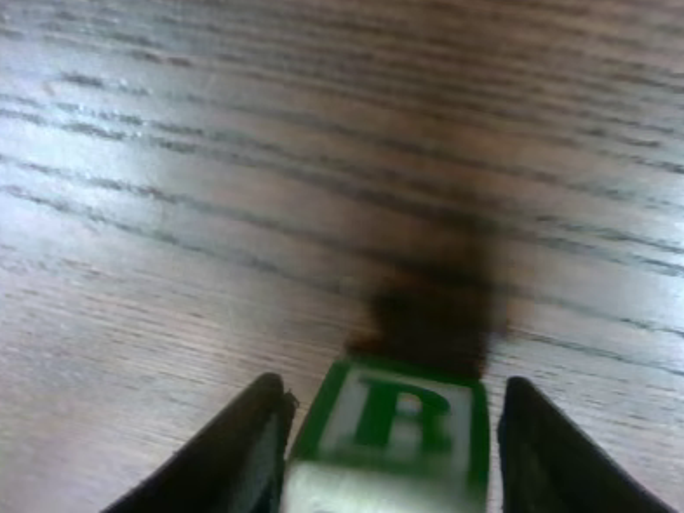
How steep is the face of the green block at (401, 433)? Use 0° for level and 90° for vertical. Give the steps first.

Normal (right, down, forward): x=0.03, y=-0.87, z=-0.50
Up: x=-0.26, y=0.64, z=-0.72
Result: 78°.

